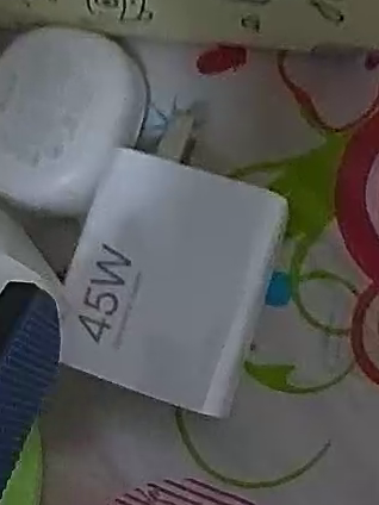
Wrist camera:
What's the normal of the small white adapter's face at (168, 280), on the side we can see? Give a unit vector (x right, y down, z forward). (-0.14, -0.17, -0.97)
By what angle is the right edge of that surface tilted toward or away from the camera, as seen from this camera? toward by 10 degrees
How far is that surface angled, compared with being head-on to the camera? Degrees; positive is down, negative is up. -8
